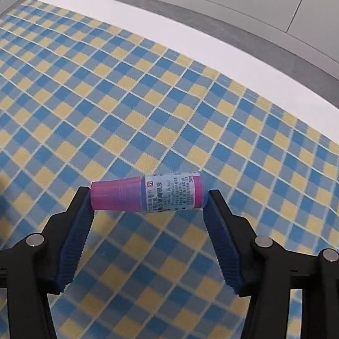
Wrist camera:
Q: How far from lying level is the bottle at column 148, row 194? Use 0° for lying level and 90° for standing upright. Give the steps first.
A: Ends: left column 90, row 198; right column 206, row 188
Axis, right to left (right, down, forward): [-1.00, 0.10, -0.01]
Up: [0.09, -0.32, -0.94]
Result: 6 deg.
